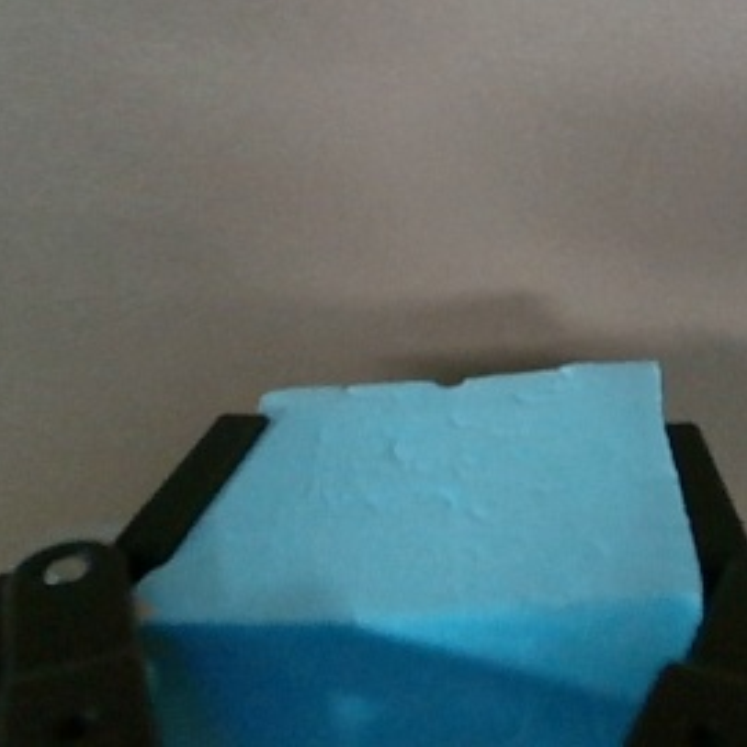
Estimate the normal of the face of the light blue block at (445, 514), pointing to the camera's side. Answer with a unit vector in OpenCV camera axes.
[-0.11, -0.89, -0.44]
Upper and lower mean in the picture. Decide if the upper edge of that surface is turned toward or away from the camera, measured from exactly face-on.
Away
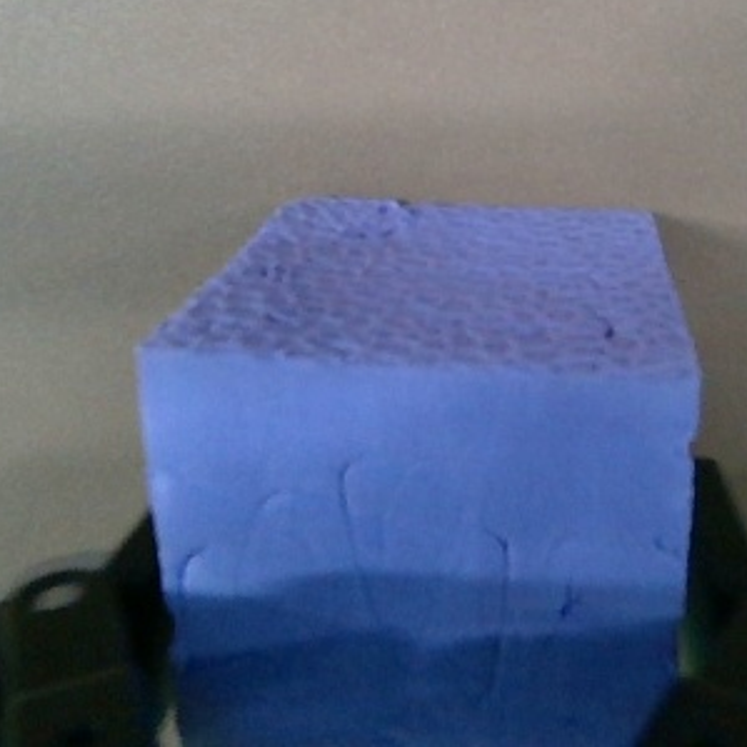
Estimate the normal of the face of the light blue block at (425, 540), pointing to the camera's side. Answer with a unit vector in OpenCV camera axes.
[-0.14, 0.46, -0.88]
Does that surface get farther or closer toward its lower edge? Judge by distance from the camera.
Farther
